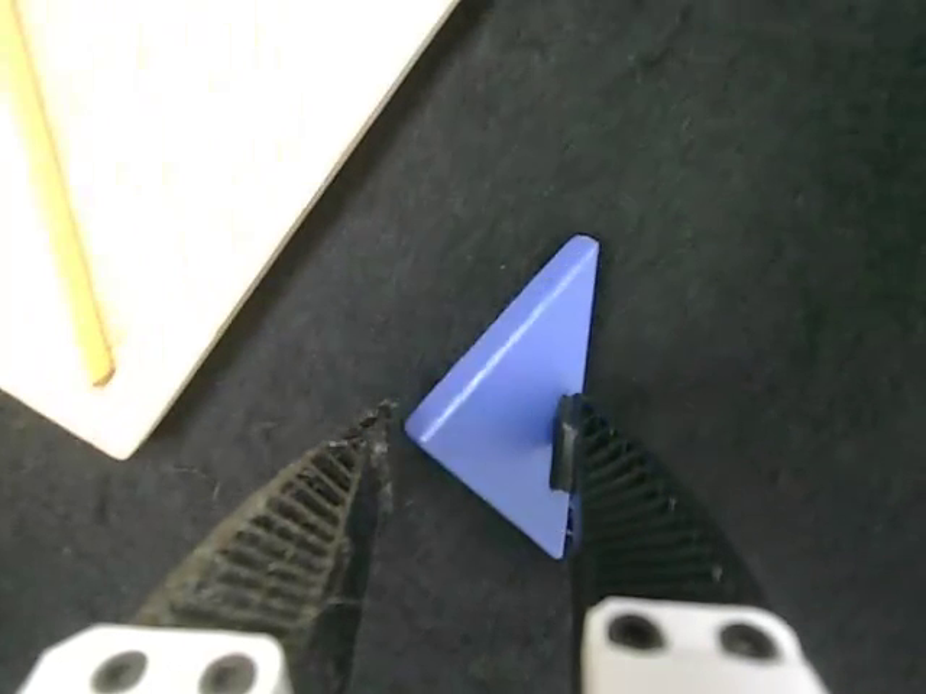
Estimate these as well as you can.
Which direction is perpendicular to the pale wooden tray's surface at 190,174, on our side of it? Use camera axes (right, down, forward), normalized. [0.02, 0.30, -0.95]
